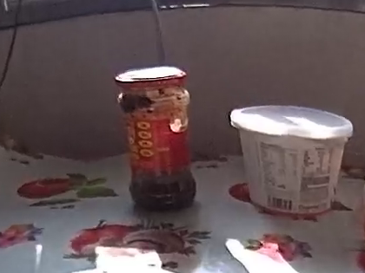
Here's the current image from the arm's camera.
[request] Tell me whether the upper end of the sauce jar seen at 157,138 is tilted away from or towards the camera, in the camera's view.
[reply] towards
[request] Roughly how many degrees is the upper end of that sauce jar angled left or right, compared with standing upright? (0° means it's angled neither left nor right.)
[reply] 0°
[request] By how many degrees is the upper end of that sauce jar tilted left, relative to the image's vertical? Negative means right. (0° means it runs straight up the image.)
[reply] 7
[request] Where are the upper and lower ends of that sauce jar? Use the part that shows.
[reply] 148,67 and 165,211
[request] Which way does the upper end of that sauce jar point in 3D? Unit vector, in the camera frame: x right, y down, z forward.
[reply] [-0.07, -0.96, -0.26]
